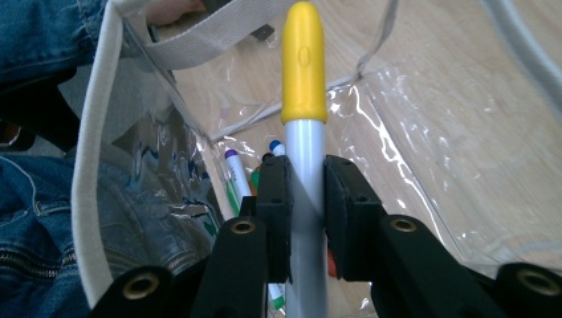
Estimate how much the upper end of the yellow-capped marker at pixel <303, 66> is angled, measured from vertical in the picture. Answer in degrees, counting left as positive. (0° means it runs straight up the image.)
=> -1
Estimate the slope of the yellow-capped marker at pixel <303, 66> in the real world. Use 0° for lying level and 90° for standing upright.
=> 7°
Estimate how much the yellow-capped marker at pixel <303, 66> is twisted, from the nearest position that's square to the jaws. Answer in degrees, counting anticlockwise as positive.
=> -1
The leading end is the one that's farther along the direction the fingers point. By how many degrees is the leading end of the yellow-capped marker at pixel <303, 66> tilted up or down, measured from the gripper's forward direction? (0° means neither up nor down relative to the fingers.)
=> up by 62°
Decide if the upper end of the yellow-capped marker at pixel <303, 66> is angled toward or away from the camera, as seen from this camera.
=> away from the camera
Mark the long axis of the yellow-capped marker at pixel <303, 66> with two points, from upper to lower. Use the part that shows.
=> <304, 1> and <303, 123>
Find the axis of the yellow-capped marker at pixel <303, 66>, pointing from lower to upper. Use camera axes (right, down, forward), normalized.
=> (0.03, -0.98, 0.17)
